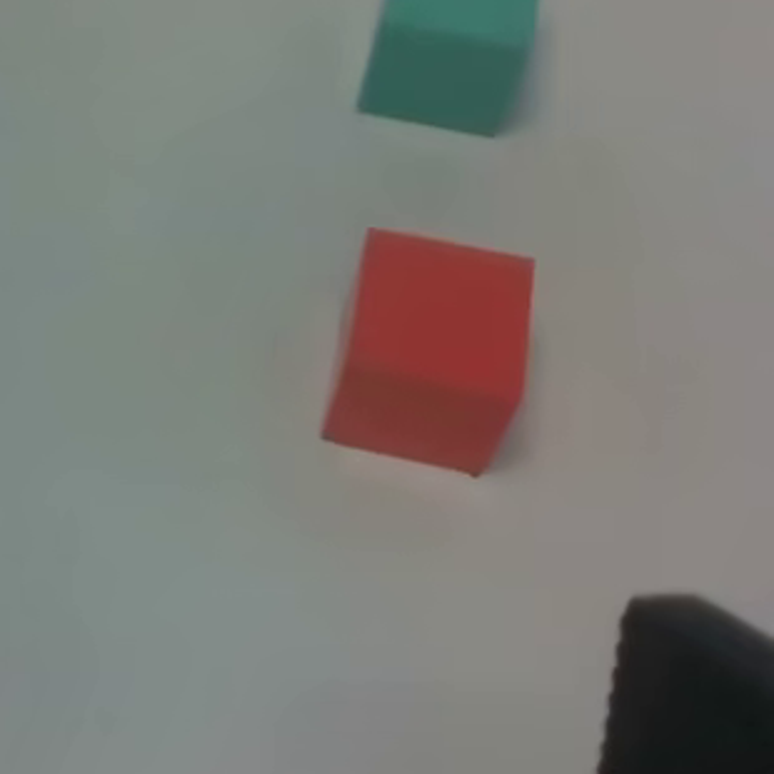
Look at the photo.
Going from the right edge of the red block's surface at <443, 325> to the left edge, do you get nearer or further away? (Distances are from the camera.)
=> Nearer
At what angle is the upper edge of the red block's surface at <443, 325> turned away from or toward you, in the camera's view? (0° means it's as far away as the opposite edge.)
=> 32 degrees away from me
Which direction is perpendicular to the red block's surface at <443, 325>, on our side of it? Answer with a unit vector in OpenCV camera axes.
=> [0.16, -0.49, -0.86]
